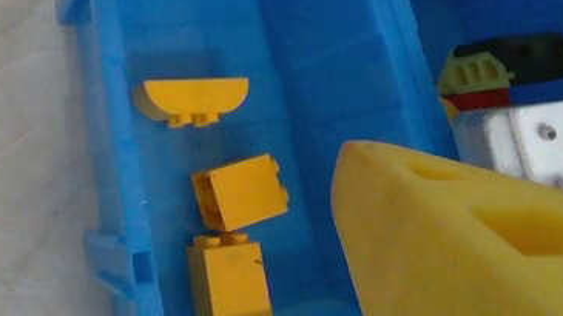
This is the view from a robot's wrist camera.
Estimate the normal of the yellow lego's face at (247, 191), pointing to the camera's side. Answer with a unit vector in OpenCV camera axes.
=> x=0.49, y=-0.03, z=-0.87
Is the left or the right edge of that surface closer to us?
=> left
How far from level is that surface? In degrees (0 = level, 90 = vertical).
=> 4 degrees
